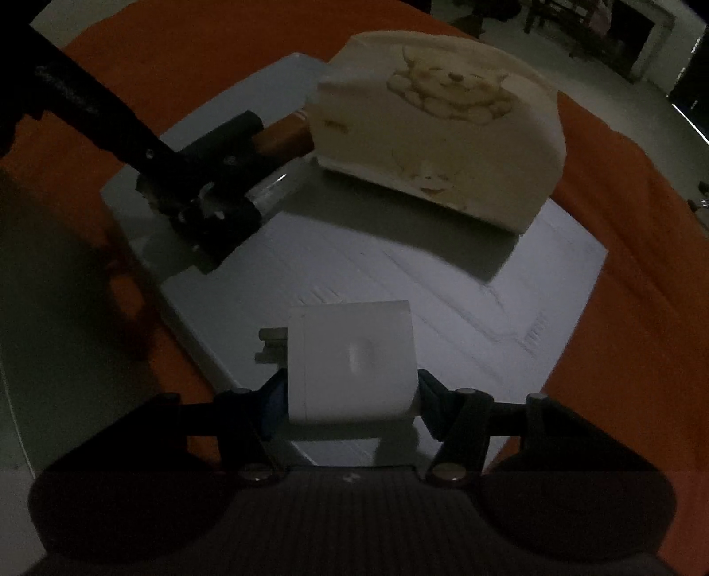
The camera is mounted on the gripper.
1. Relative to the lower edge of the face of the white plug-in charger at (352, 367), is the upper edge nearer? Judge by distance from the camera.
no
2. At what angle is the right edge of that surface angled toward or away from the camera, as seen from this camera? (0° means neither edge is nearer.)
0 degrees
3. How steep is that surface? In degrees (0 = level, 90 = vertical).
4 degrees
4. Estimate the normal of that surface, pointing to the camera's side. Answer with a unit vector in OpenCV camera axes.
(0.01, -0.45, -0.89)
